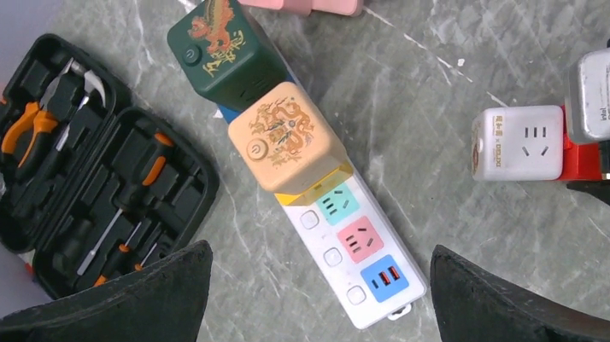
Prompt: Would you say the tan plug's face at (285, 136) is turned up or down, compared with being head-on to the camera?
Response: Up.

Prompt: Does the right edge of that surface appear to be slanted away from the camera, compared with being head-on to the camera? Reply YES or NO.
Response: NO

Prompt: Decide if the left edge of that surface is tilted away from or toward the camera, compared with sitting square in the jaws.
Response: Away.

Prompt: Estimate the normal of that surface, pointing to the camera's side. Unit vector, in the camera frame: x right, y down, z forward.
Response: [-0.27, -0.10, -0.96]

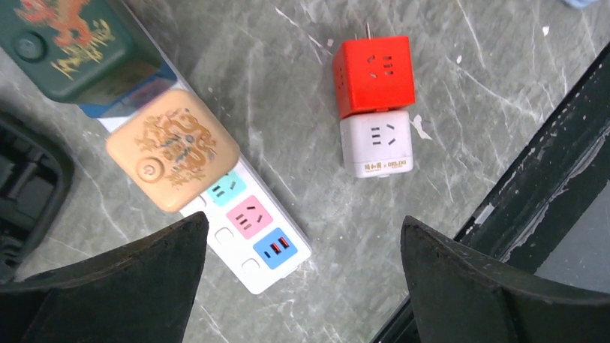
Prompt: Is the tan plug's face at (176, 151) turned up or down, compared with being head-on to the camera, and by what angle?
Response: 4 degrees down.

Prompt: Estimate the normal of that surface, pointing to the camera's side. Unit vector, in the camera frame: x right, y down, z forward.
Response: [0.18, 0.12, -0.98]

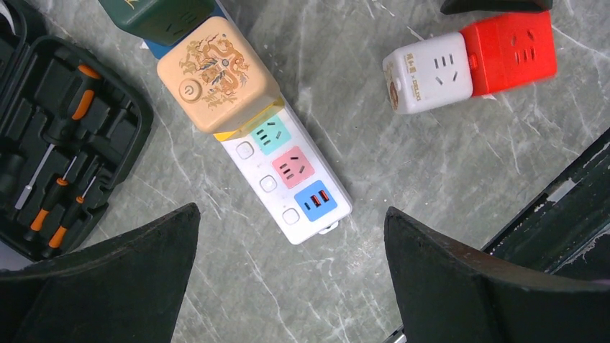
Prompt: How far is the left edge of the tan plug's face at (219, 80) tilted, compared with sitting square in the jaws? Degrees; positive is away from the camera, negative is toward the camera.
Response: 3

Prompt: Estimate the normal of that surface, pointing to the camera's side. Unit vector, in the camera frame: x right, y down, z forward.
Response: [-0.05, 0.15, -0.99]

